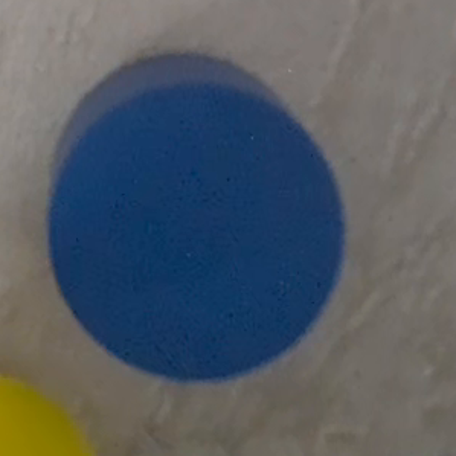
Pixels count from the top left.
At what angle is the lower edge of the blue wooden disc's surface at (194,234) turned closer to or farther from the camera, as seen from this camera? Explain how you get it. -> Normal (right, down, forward): (0.11, 0.31, -0.94)
Result: 18° farther
